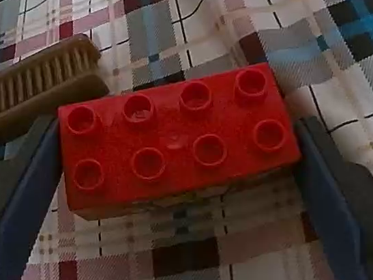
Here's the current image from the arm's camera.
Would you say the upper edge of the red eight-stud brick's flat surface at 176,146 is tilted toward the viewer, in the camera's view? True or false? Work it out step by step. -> Normal (right, down, forward): x=-0.05, y=-0.27, z=-0.96
Result: false
